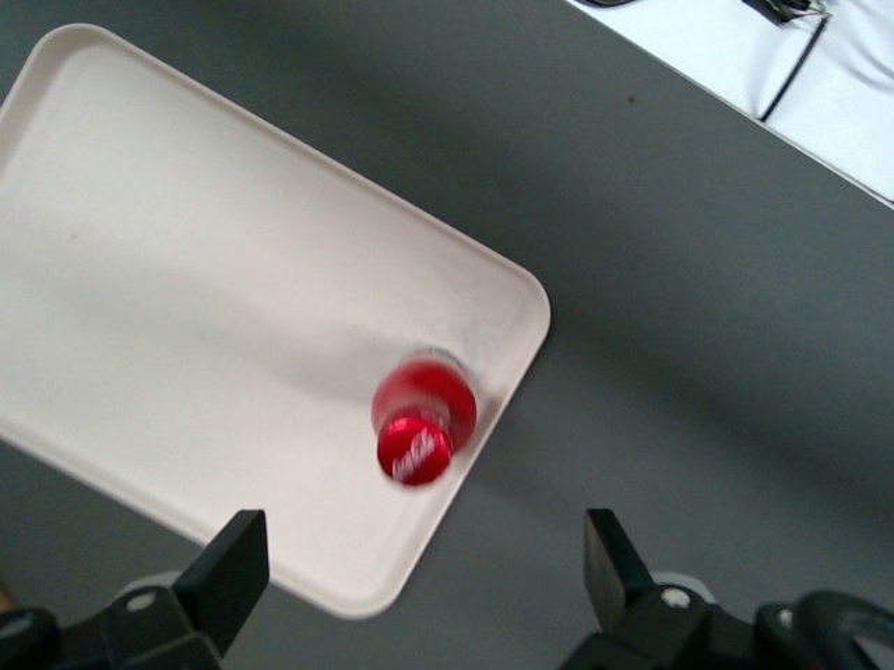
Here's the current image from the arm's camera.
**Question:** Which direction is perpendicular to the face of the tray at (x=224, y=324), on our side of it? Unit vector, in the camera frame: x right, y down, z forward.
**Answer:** x=0.04, y=0.04, z=-1.00

